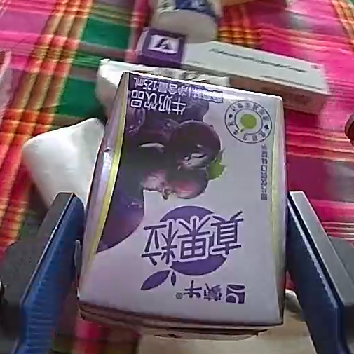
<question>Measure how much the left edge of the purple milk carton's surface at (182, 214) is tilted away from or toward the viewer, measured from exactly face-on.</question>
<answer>8 degrees toward the viewer.</answer>
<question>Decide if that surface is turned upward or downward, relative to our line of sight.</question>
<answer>Upward.</answer>
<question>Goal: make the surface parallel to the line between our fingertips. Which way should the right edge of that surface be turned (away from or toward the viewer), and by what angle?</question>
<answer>Turn it 7 degrees toward the viewer.</answer>
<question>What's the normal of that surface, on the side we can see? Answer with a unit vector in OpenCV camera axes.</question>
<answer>[0.12, -0.42, -0.90]</answer>
